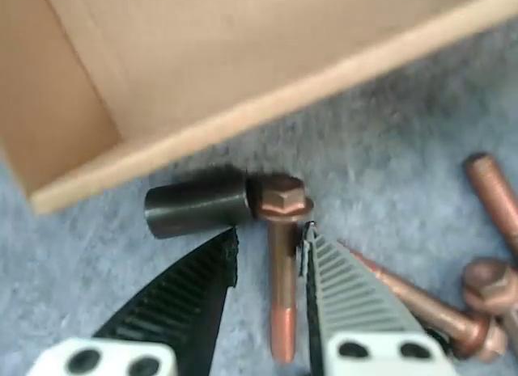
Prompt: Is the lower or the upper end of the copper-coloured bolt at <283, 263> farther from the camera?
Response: Lower.

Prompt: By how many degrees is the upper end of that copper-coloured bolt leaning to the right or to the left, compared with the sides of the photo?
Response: 1 degree right.

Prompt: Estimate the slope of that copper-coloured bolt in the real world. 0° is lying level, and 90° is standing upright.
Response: 3 degrees.

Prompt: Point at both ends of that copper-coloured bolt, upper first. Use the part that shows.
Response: <284, 175> and <282, 362>

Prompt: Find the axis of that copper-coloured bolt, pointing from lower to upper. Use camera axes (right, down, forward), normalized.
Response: [-0.01, -0.93, -0.36]

